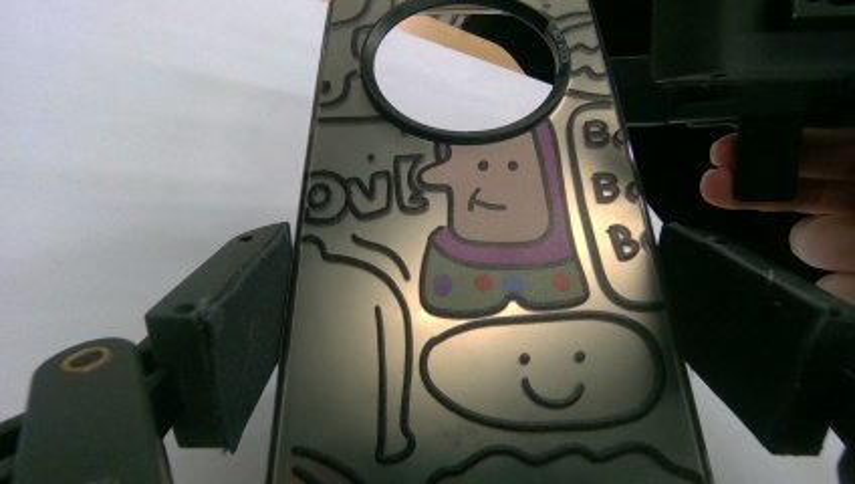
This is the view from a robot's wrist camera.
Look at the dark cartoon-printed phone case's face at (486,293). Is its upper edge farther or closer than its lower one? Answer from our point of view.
Farther
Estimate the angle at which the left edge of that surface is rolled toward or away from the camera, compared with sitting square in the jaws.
Toward by 2°
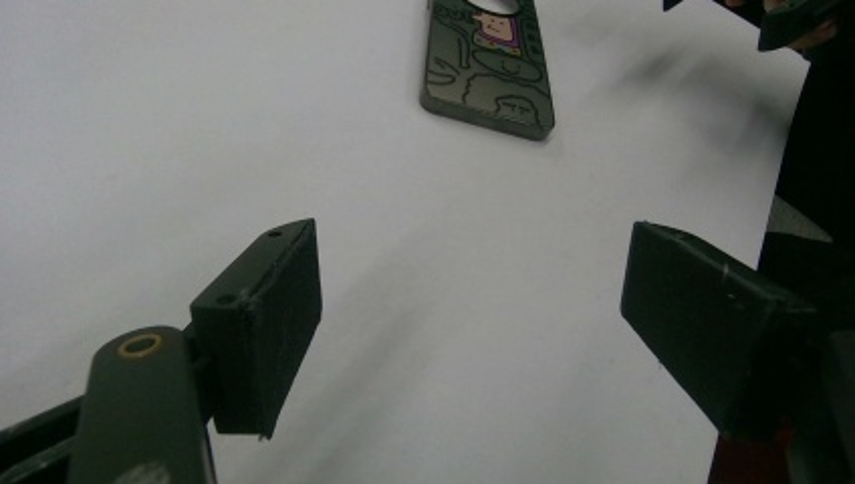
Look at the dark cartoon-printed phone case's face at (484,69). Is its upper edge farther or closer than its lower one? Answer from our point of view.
Farther
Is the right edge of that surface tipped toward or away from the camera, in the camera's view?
Away
